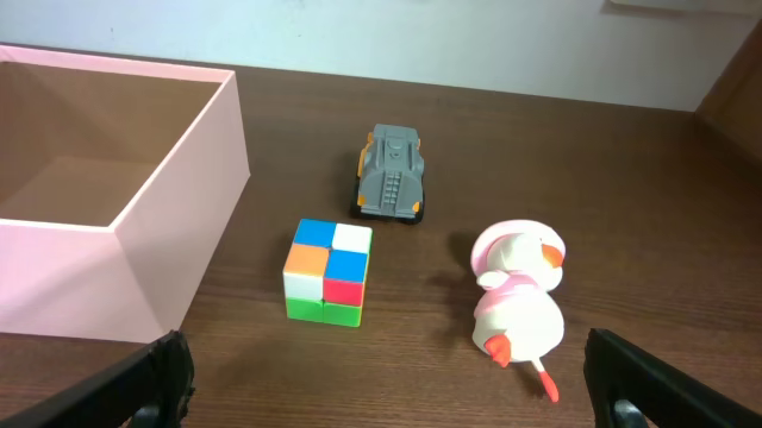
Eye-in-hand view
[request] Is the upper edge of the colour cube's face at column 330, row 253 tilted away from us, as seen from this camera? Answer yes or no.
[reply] Yes.
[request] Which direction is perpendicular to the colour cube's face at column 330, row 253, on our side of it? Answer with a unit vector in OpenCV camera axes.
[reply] x=0.09, y=-0.73, z=-0.67
